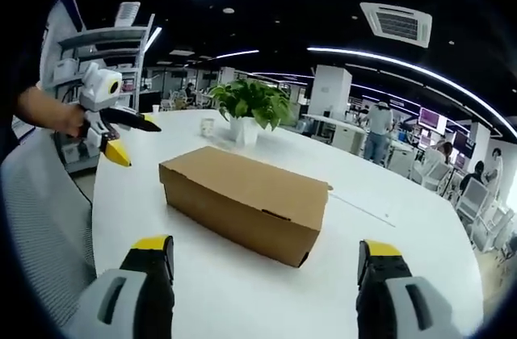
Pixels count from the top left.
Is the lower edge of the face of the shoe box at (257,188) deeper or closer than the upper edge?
Closer.
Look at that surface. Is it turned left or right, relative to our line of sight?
Right.
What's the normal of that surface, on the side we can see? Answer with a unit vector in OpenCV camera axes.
[0.15, -0.90, -0.41]
